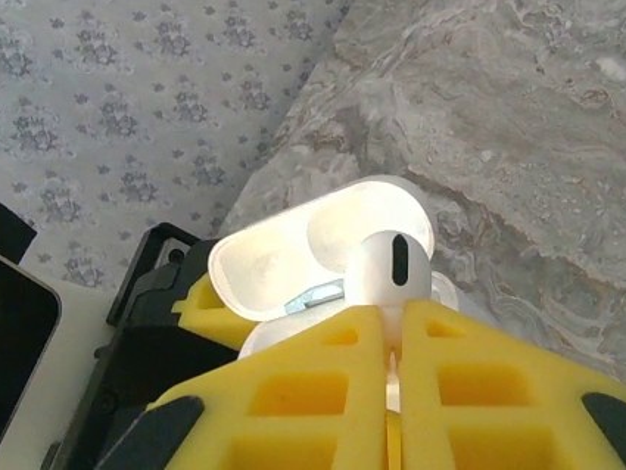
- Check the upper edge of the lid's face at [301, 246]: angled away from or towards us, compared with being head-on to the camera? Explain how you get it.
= Normal (right, down, forward): x=-0.38, y=0.43, z=-0.82
Result: towards us
